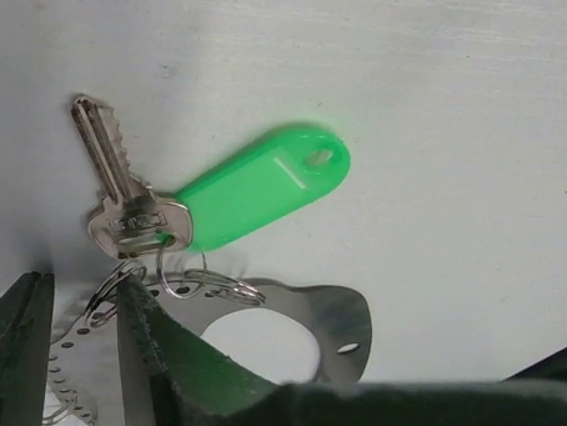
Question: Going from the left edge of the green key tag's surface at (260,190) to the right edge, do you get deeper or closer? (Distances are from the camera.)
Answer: deeper

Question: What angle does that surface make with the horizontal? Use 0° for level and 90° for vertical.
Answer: 2 deg

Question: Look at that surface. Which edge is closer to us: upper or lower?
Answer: the upper edge

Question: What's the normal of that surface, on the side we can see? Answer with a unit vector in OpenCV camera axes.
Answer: [0.25, 0.78, -0.57]

